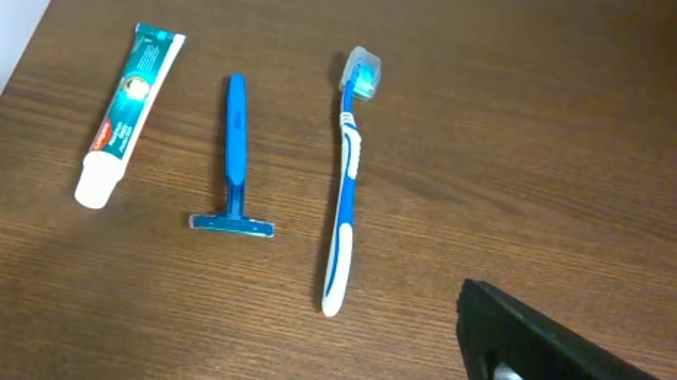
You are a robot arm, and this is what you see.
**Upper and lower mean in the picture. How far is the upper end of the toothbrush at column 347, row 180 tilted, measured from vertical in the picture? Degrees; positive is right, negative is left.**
5

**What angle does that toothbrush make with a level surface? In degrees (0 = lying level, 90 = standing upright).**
1 degree

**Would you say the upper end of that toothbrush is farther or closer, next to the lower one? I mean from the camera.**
farther

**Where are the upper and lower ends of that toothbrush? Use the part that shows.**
column 358, row 47 and column 334, row 318

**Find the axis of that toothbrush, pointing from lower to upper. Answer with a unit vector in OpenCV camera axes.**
(0.09, -0.81, 0.58)

